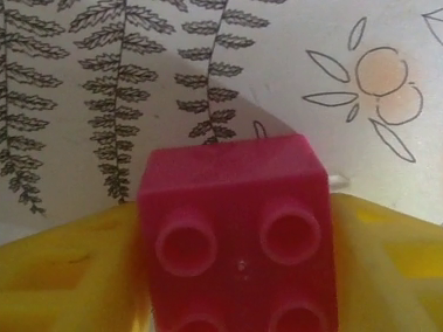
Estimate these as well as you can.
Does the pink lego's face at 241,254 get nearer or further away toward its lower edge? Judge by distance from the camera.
further away
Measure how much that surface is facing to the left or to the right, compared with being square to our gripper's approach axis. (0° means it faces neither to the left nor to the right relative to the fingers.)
right by 1°
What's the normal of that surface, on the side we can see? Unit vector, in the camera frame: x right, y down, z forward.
x=-0.02, y=0.37, z=-0.93
